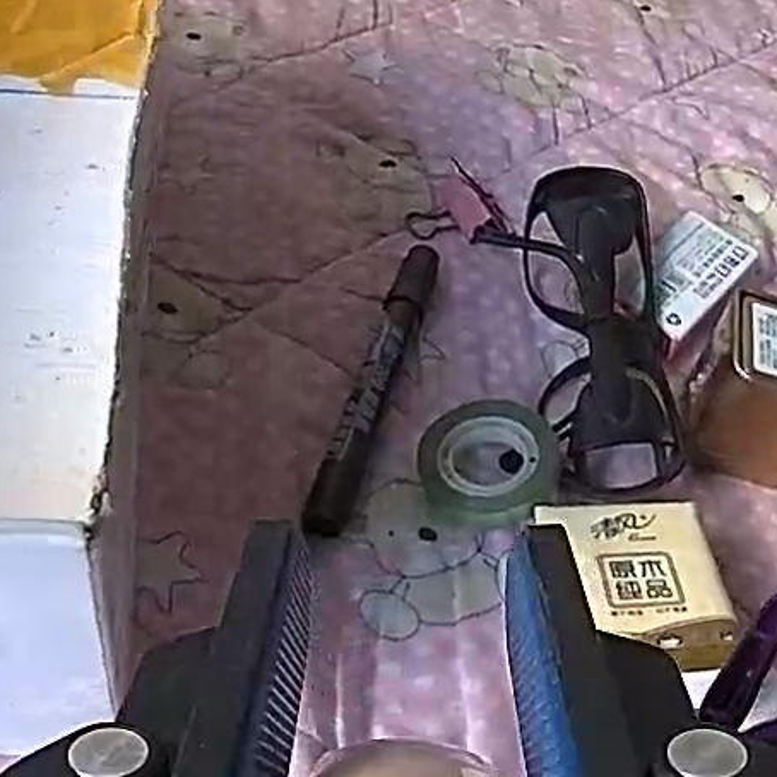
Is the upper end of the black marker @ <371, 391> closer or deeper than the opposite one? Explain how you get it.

Ends: upper <428, 244>; lower <315, 537>
Axis, lower to upper (right, down, forward): [0.27, -0.72, 0.63]
Result: Deeper.

